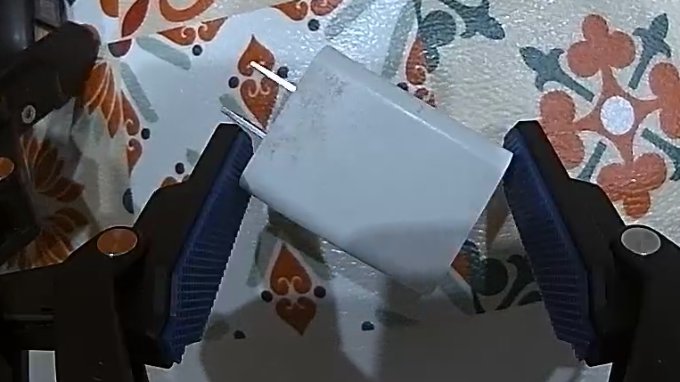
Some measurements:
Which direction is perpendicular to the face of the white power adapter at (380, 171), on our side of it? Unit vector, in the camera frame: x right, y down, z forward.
x=-0.14, y=0.08, z=-0.99
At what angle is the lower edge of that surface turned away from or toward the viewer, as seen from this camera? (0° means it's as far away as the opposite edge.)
away by 2 deg
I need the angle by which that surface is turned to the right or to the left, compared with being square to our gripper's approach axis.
left by 5 deg
